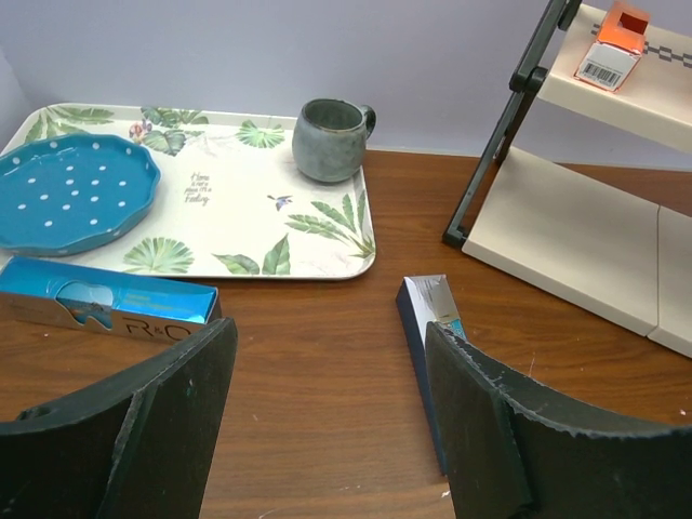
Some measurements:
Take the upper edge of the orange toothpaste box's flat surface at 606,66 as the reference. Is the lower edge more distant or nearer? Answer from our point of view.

More distant.

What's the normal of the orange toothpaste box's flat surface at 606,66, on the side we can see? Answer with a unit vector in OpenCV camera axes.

[-0.53, 0.60, -0.60]

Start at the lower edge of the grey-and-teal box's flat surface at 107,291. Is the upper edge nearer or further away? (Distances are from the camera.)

Further away.

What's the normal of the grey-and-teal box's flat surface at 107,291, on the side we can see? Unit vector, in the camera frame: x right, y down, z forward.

[0.12, -0.60, -0.79]

